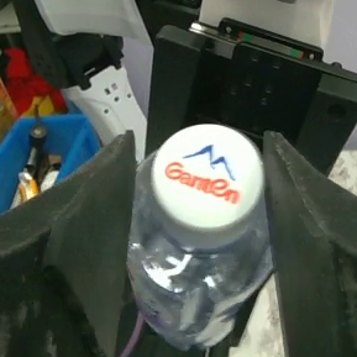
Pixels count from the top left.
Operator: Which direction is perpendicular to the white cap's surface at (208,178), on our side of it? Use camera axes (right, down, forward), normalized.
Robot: x=-0.07, y=-0.36, z=-0.93
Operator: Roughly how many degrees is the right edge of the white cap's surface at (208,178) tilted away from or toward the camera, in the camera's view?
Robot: 1° toward
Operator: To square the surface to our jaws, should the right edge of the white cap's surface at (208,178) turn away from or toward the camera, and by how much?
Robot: turn it 1° toward the camera
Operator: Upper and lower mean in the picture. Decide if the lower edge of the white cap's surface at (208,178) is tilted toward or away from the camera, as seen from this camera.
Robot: toward
